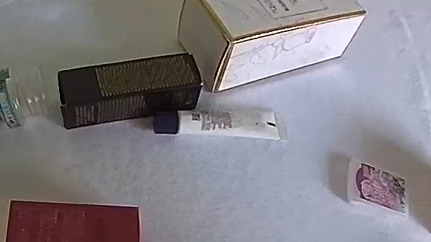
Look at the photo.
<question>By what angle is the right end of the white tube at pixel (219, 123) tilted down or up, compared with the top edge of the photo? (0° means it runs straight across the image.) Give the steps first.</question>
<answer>Ends: right (286, 125); left (153, 121)
Result: Down by 2 deg</answer>
